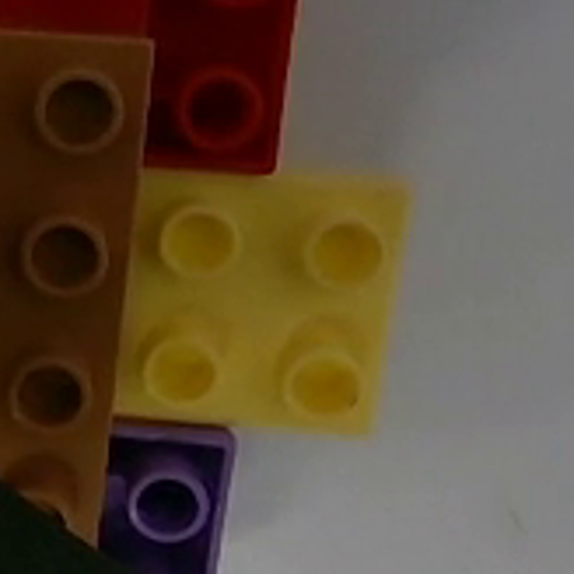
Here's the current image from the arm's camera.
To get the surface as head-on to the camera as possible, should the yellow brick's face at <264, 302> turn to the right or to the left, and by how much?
turn it left by 18 deg
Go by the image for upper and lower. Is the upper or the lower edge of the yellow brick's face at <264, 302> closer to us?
upper
